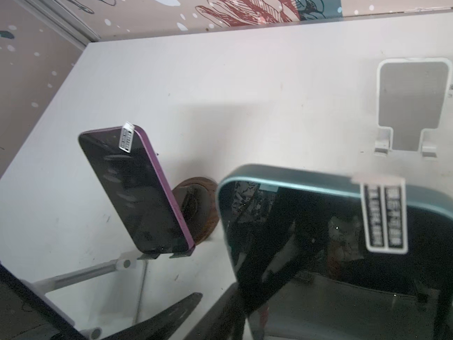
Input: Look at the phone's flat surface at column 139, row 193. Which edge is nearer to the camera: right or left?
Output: Right.
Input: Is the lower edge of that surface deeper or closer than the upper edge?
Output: Deeper.
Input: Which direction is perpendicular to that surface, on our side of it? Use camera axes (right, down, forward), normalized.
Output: [-0.44, 0.43, -0.79]
